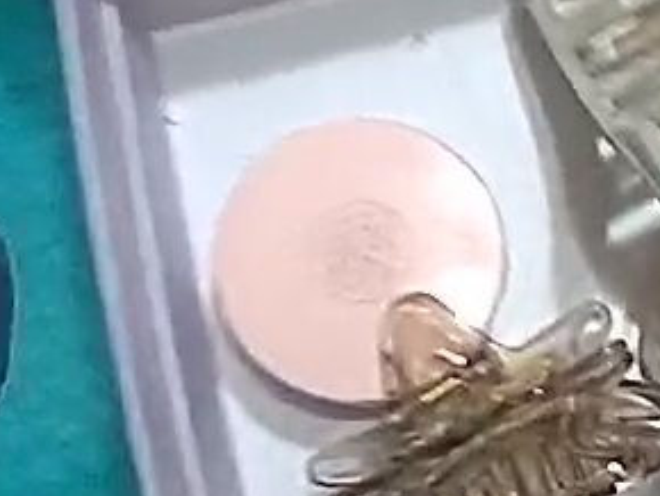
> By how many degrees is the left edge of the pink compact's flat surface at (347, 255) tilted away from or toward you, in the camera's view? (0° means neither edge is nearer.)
Away from me by 7 deg
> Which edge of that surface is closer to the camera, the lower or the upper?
The lower edge
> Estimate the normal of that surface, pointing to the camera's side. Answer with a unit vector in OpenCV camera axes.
[-0.12, -0.18, -0.98]
